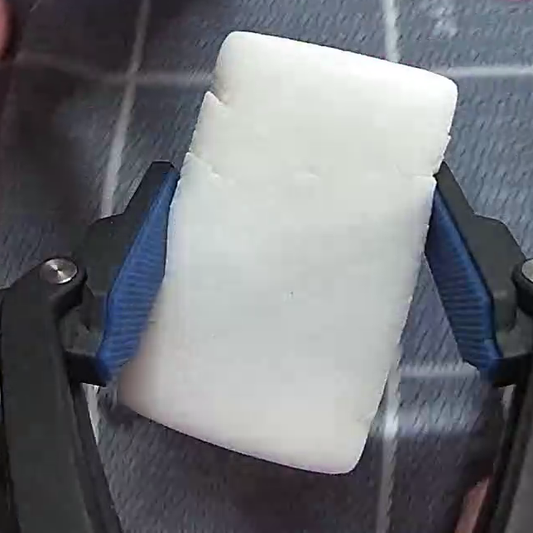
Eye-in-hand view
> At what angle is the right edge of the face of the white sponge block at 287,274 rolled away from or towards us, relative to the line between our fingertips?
towards by 7°
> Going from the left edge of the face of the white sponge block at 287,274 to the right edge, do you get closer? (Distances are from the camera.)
yes
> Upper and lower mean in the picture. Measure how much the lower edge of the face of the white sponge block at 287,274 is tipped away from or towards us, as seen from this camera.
away by 6°
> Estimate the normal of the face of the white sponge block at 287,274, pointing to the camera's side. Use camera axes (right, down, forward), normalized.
[-0.18, 0.09, -0.98]
